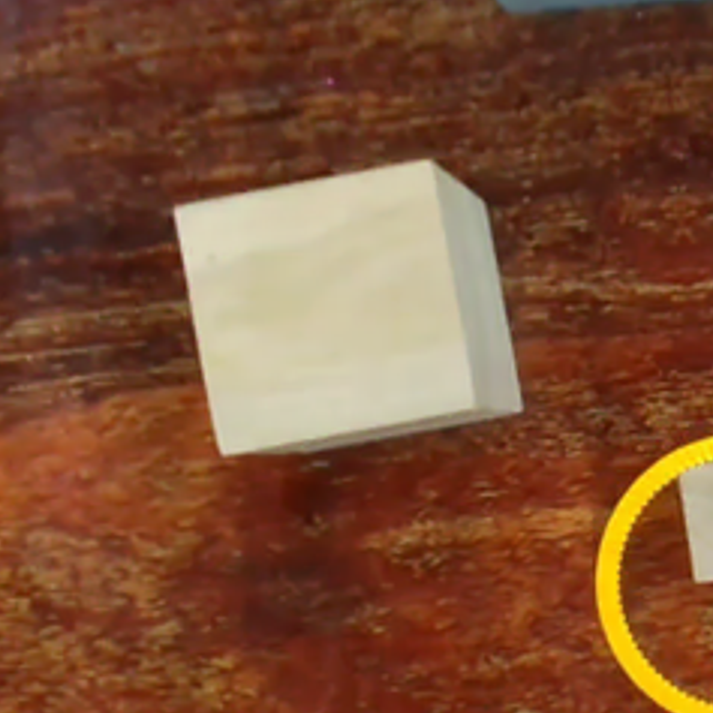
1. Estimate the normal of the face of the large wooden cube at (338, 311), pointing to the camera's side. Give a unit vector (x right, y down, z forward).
[-0.28, -0.05, -0.96]
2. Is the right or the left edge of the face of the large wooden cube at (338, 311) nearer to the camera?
Right.
